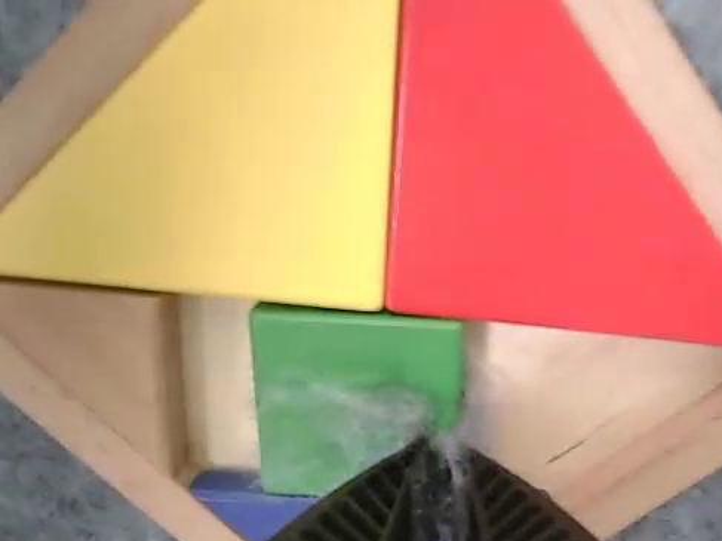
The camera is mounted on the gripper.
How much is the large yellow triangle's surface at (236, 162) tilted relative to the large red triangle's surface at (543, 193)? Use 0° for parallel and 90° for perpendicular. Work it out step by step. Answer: Normal (right, down, forward): (-0.18, 0.20, -0.96)
Other normal: (-0.14, 0.23, -0.96)
Result: 3 degrees
